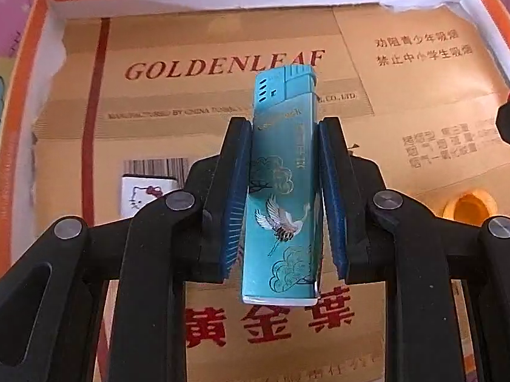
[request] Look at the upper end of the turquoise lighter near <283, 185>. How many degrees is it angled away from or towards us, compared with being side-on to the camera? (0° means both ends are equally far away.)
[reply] Away by 12 deg.
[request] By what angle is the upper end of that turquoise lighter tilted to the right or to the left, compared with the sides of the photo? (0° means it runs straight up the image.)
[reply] Right by 2 deg.
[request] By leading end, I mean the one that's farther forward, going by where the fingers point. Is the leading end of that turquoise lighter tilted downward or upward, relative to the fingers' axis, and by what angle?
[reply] Up by 40 deg.
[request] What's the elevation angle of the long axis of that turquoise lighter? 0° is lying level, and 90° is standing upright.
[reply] 7 deg.
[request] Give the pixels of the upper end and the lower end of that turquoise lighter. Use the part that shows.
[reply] <287, 63> and <279, 306>
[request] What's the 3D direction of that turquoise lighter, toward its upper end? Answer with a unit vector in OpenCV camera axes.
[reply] [0.06, -0.98, 0.17]
